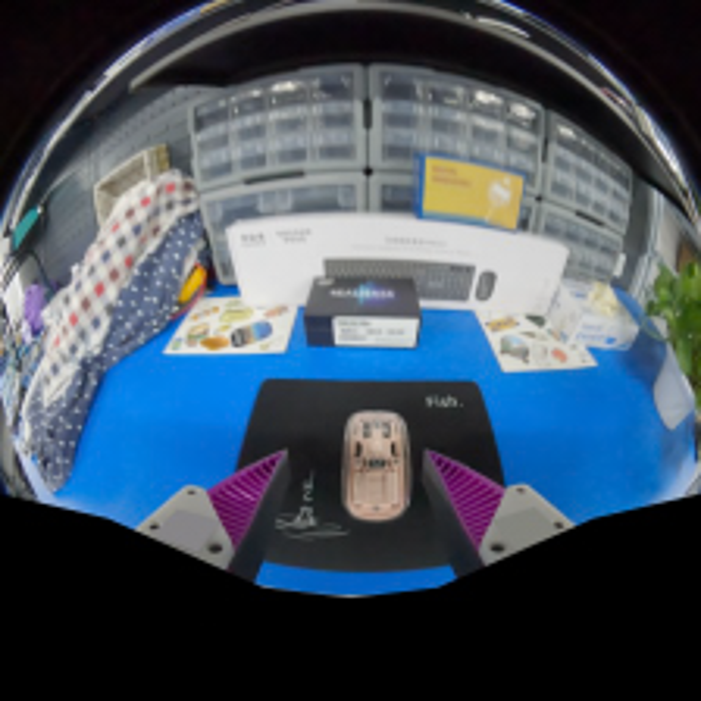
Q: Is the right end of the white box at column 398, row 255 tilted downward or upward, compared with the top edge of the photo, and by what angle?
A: Downward by 5°
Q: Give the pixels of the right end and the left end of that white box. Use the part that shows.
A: column 565, row 284 and column 226, row 254
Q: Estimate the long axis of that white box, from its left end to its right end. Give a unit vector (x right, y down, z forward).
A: x=1.00, y=0.06, z=-0.03
